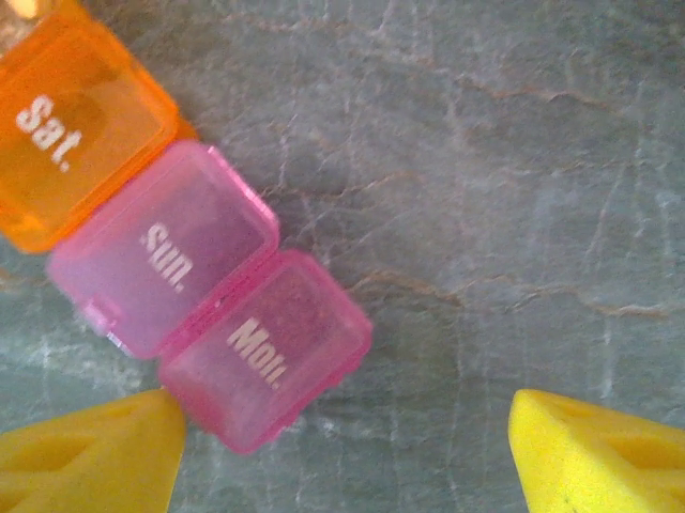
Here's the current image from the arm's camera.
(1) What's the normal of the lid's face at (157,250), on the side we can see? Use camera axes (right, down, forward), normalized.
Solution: x=0.10, y=0.11, z=-0.99
